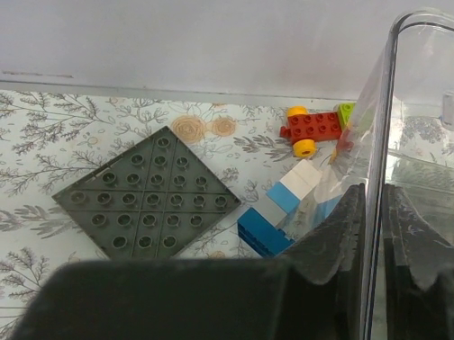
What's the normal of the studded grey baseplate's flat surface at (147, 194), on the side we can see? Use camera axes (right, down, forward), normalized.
x=-0.05, y=-0.35, z=-0.93
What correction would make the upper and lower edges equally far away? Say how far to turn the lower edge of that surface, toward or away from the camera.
turn it 18 degrees away from the camera
